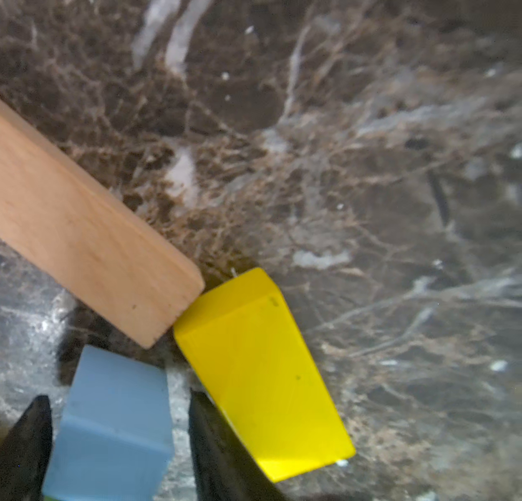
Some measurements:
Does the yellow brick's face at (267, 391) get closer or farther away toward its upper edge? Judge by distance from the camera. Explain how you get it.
Normal (right, down, forward): (0.35, 0.32, -0.88)
Result: Closer

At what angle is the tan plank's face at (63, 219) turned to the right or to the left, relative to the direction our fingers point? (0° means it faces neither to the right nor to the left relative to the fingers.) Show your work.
Normal (right, down, forward): (0.34, 0.33, -0.88)
Fingers: (-0.39, -0.45, 0.80)
Result: 5 degrees left

